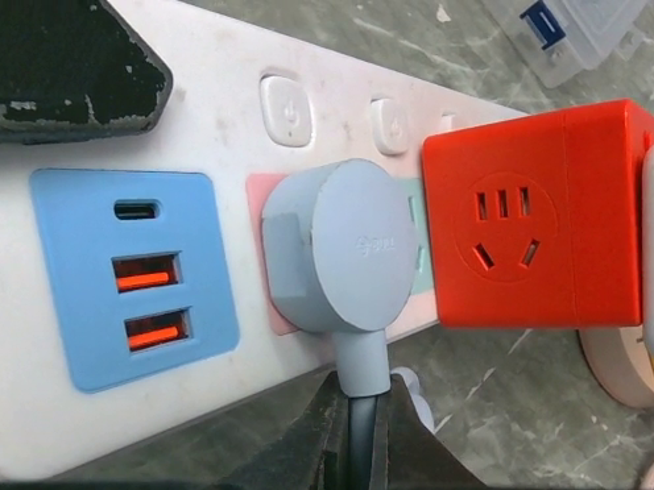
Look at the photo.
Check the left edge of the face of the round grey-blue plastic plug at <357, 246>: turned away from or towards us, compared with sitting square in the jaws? towards
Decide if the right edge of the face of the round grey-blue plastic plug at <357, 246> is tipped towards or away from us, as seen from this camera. away
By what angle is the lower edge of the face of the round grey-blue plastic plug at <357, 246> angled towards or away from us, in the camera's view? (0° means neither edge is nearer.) 9 degrees towards
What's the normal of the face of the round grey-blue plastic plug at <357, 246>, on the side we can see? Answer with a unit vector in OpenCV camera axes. [0.65, -0.12, -0.75]
